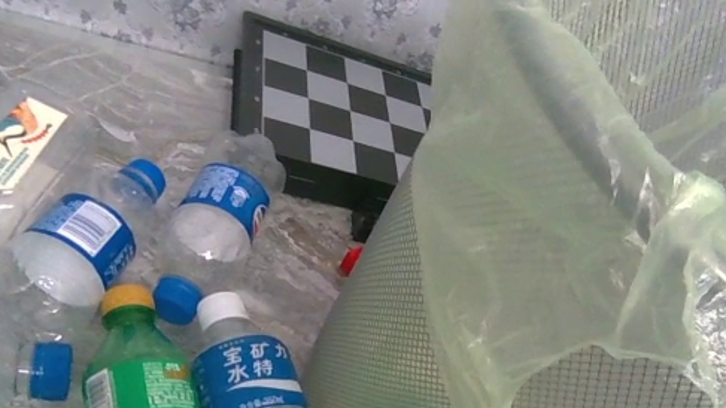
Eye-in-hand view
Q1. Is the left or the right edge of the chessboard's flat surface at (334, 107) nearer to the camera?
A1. left

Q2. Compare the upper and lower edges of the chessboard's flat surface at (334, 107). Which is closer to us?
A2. lower

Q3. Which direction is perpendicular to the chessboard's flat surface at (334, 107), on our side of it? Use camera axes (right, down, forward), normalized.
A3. (0.39, -0.66, -0.64)

